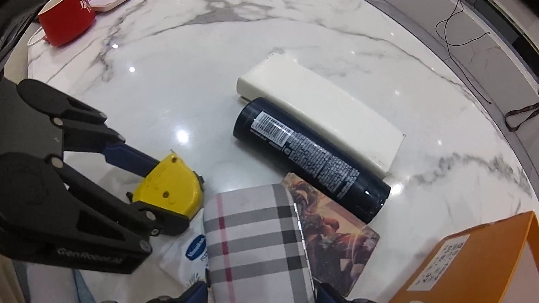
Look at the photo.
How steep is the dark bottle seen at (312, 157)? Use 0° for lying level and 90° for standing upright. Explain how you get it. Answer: Ends: right (379, 210); left (242, 109)
Axis, left to right (right, down, forward): [0.79, 0.57, -0.24]
Up: [0.08, -0.48, -0.87]
Result: 0 deg
